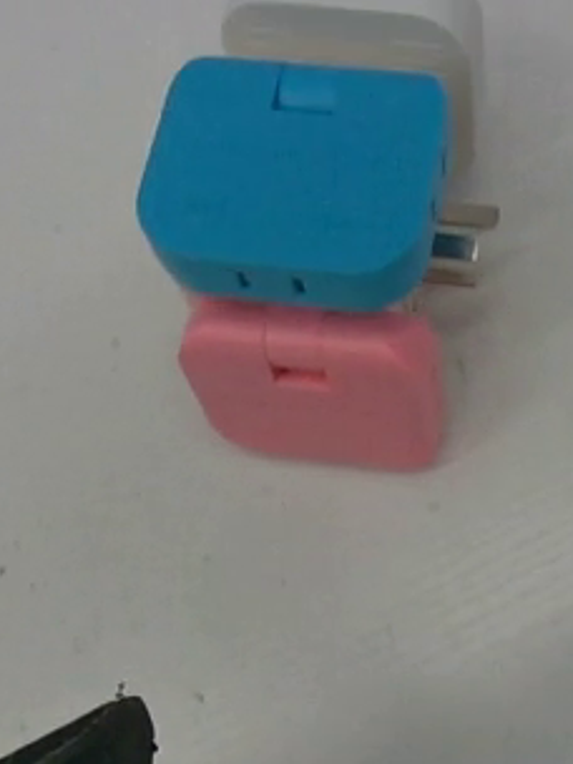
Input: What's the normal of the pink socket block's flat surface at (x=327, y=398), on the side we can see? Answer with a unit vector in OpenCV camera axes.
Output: x=-0.20, y=0.86, z=-0.46
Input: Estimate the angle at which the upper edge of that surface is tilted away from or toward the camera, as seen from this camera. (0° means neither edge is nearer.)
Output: toward by 62°
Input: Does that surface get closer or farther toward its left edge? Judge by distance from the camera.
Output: farther
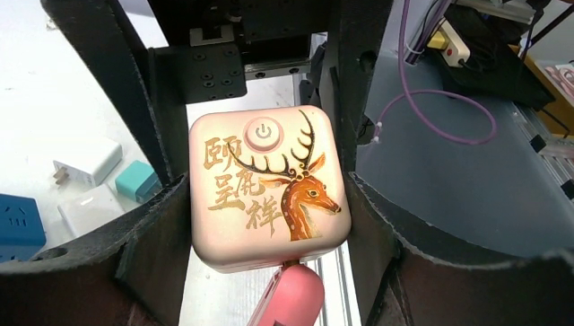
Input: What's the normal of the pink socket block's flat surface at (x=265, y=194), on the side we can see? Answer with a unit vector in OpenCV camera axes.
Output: x=0.08, y=-0.32, z=-0.94
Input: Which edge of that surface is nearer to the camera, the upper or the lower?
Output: lower
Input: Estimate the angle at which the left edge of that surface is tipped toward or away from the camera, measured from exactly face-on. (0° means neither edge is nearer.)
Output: toward by 1°
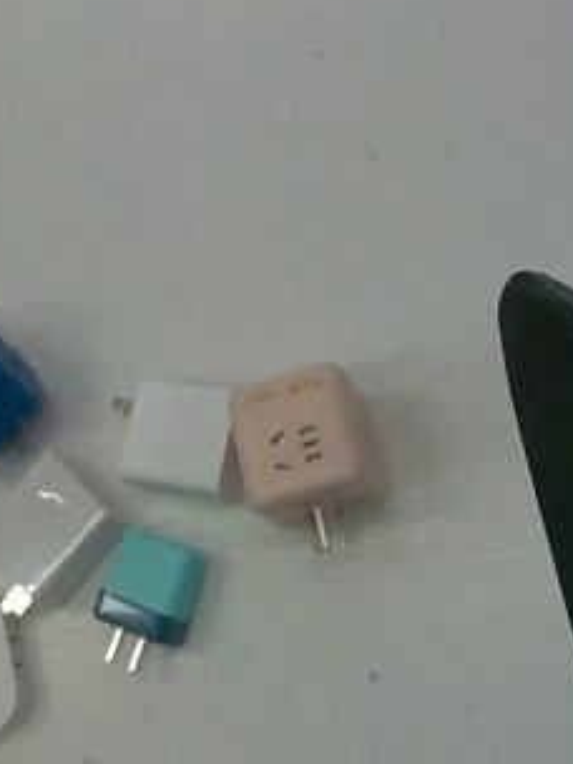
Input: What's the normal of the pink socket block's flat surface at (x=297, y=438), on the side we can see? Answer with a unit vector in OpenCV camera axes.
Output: x=-0.28, y=-0.30, z=-0.91
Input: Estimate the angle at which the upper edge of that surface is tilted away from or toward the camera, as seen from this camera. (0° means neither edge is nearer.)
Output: away by 15°
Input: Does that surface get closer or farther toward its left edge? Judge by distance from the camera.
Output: farther
